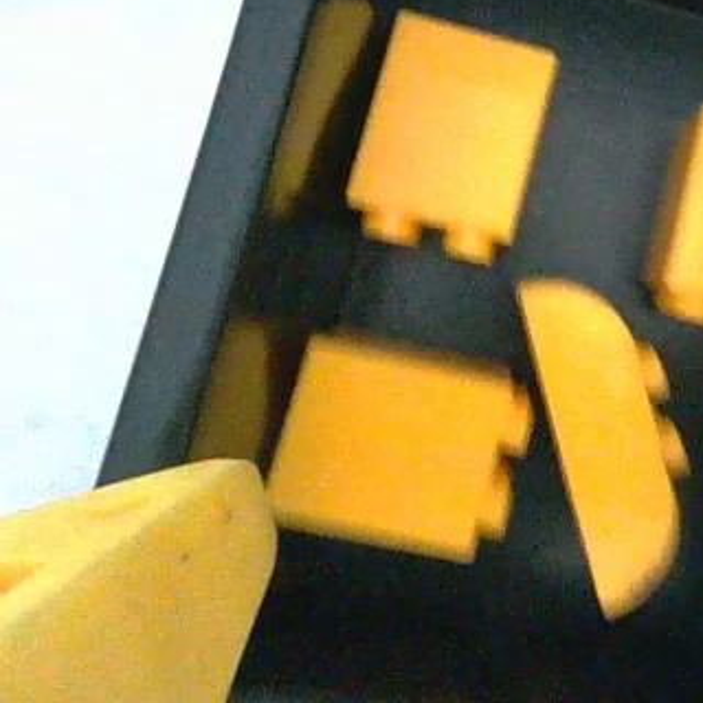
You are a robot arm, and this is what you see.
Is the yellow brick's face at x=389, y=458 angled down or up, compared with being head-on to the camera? Down
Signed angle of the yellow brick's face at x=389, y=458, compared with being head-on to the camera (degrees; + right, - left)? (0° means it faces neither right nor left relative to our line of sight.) -7
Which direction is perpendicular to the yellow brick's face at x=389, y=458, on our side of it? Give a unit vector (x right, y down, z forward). (-0.16, 0.07, -0.98)
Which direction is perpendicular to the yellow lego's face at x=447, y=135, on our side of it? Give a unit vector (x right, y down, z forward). (-0.16, 0.08, -0.98)
